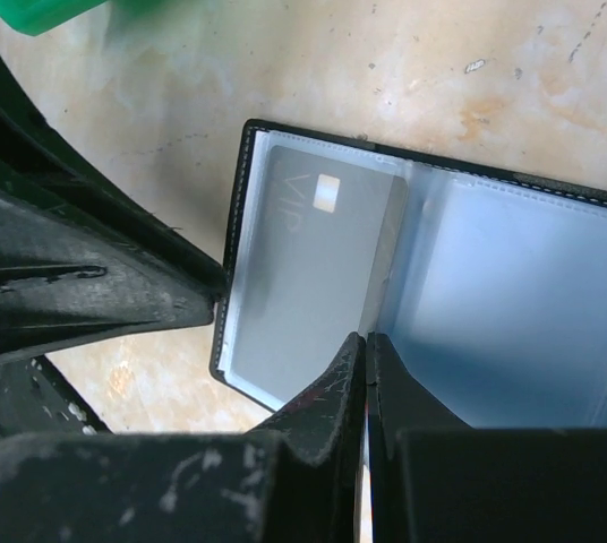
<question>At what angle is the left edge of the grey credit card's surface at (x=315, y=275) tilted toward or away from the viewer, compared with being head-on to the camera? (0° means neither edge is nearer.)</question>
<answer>Away by 38 degrees</answer>
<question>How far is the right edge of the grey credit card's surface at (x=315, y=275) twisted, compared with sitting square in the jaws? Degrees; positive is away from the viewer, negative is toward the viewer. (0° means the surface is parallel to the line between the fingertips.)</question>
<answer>-31</answer>
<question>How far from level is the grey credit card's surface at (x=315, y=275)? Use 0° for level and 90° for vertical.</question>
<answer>0 degrees</answer>
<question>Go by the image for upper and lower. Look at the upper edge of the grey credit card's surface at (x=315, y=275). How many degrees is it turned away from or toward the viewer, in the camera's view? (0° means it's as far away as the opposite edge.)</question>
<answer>Toward by 5 degrees</answer>
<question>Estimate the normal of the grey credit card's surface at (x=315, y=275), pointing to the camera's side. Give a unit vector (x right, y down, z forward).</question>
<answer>[-0.64, 0.06, -0.77]</answer>
